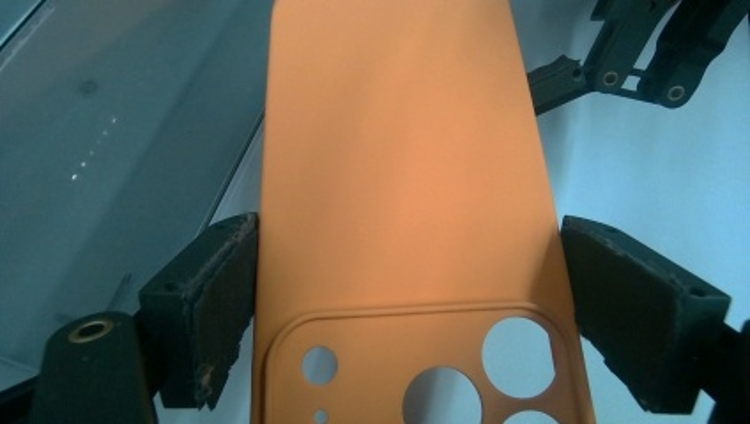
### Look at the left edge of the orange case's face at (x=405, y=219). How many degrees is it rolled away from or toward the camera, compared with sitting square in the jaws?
0 degrees

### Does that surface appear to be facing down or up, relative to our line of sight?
up

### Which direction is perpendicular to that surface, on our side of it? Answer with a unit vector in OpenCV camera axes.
(0.00, -0.34, -0.94)

